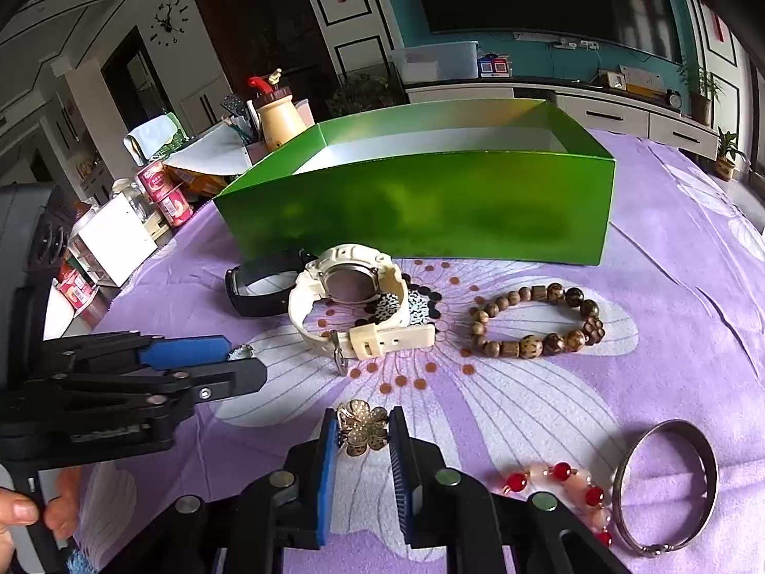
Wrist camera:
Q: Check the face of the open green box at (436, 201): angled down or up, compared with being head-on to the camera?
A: down
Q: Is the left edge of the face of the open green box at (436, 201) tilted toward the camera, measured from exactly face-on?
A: no
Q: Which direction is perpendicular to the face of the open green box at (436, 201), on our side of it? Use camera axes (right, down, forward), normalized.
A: (-0.26, 0.69, -0.68)
